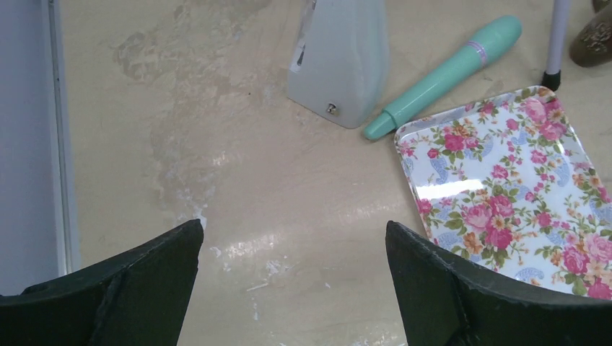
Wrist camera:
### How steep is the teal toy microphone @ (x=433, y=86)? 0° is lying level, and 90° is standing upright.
3 deg

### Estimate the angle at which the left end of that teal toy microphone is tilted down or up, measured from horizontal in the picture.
Down by 37 deg

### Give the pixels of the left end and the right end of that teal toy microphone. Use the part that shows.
(x=365, y=137) and (x=520, y=21)

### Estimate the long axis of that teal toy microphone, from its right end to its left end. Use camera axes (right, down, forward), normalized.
x=-0.80, y=0.60, z=-0.06

